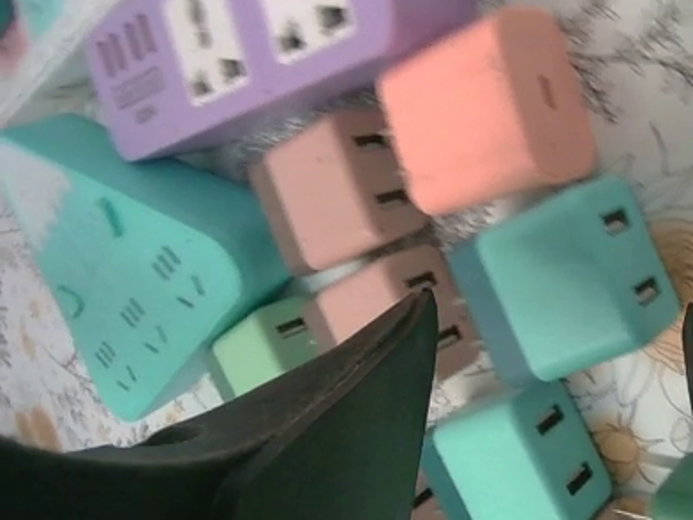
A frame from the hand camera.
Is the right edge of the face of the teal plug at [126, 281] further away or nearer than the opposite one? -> nearer
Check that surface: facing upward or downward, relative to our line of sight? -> down
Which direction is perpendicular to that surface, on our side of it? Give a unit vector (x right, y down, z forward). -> (-0.65, 0.42, -0.63)
